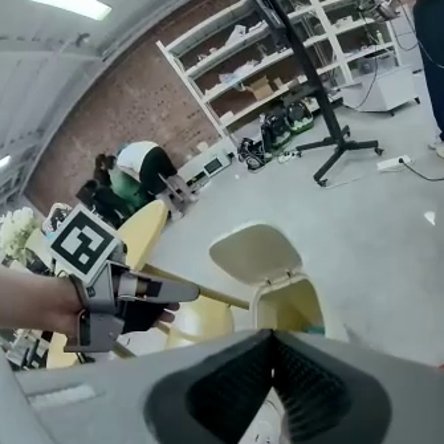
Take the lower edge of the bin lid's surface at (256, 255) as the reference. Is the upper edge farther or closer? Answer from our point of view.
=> Closer
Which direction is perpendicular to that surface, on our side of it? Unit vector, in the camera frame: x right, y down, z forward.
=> [-0.04, 0.69, -0.72]
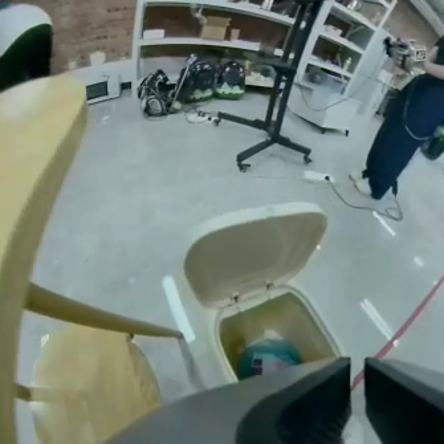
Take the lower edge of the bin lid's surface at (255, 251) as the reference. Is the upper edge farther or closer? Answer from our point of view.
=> Closer
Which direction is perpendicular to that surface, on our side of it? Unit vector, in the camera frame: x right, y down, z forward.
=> [0.24, 0.77, -0.59]
